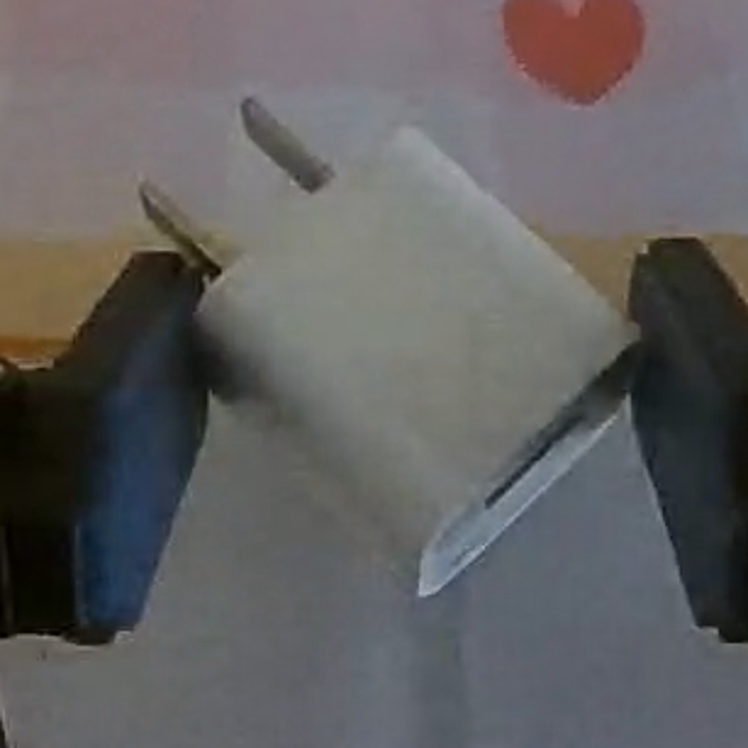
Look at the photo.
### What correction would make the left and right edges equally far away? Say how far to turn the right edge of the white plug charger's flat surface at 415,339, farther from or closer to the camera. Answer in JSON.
{"turn": "farther", "degrees": 5}

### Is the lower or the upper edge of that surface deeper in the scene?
The upper edge

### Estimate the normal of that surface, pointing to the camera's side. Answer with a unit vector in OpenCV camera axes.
[-0.11, -0.39, -0.92]

